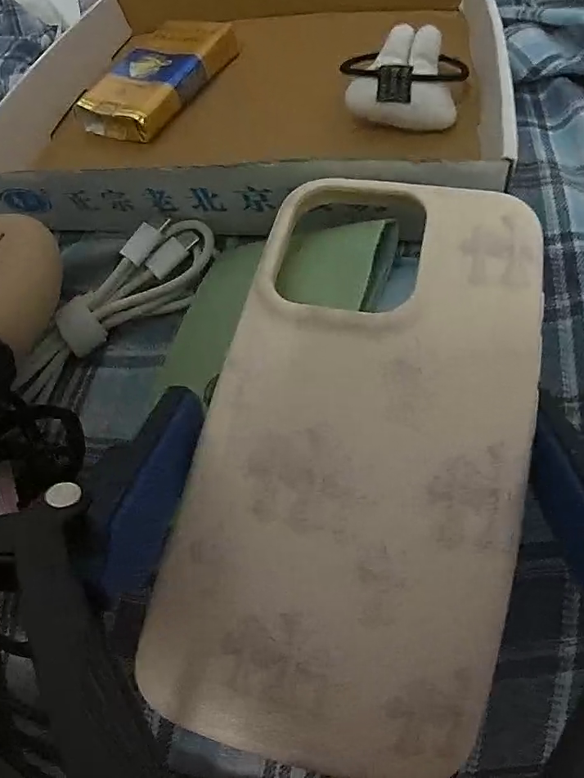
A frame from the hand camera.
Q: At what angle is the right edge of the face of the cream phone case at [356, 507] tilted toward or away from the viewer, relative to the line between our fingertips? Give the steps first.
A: Normal (right, down, forward): (-0.20, -0.31, -0.93)
Line between the fingertips: (0.99, 0.02, -0.11)
Result: toward by 6 deg
